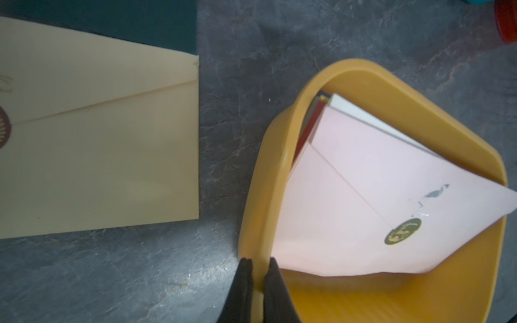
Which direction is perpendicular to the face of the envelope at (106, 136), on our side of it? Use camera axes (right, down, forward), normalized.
x=0.37, y=0.05, z=-0.93

